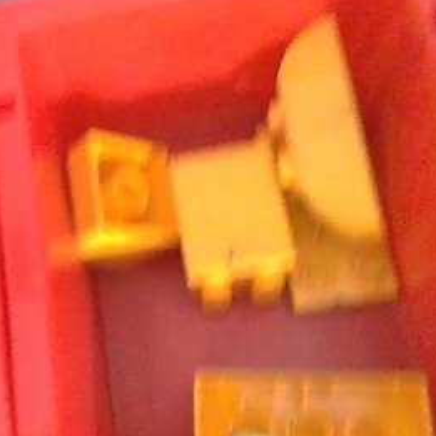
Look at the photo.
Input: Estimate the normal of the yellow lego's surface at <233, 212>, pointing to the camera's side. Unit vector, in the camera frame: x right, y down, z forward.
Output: (-0.01, -0.29, -0.96)
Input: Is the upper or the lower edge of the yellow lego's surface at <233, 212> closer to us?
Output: lower
